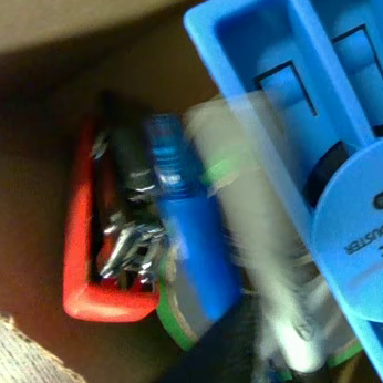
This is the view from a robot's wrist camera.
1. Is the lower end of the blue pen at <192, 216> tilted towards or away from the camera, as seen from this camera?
Away
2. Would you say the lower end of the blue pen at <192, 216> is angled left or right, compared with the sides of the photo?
Right
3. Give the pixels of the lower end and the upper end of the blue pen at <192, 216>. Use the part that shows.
<226, 316> and <158, 114>
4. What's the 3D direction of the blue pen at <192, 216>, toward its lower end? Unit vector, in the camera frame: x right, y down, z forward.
x=0.30, y=0.94, z=0.17
